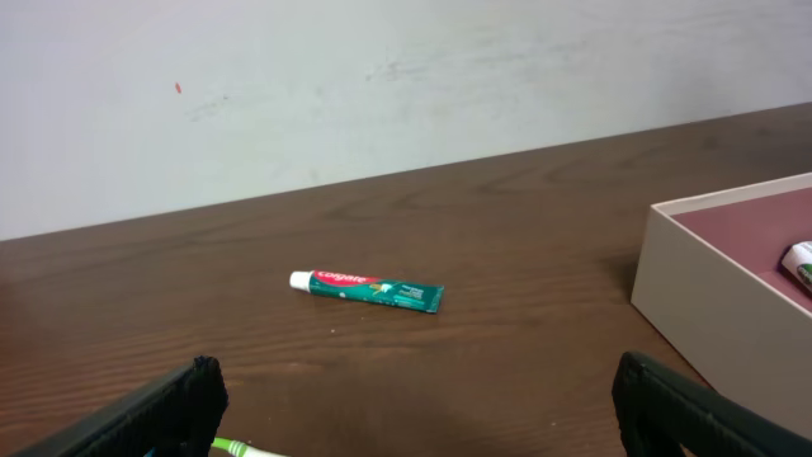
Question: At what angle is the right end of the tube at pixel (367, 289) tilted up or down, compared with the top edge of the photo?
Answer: down by 9 degrees

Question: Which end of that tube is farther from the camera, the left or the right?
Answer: left

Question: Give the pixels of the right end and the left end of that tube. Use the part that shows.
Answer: (442, 301) and (290, 277)

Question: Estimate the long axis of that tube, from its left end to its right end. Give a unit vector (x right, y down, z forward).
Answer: (0.95, 0.10, -0.28)

